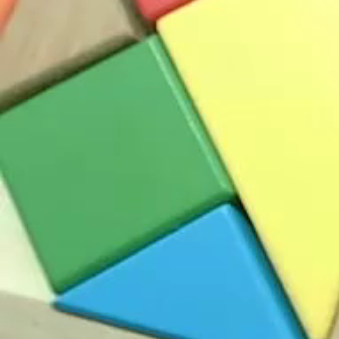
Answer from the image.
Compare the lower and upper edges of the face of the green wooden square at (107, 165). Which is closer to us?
Lower.
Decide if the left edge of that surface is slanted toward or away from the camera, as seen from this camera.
Away.
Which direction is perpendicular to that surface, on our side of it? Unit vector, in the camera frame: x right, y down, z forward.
[-0.46, -0.22, -0.86]
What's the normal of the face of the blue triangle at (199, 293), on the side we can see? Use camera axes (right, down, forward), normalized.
[-0.45, -0.20, -0.87]
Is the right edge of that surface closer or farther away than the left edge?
Closer.
